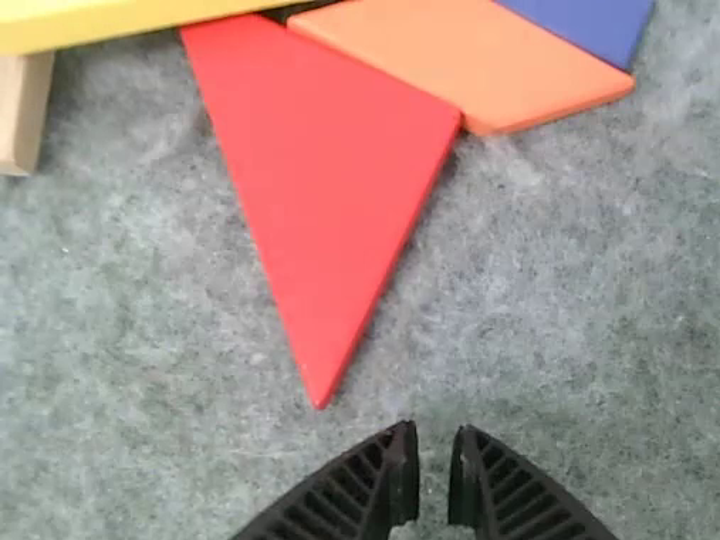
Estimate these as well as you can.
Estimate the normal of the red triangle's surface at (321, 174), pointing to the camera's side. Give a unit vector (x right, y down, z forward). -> x=-0.07, y=-0.21, z=-0.98
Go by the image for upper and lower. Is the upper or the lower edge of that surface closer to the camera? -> The lower edge
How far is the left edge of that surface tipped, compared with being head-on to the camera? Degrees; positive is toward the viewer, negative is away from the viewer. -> -7
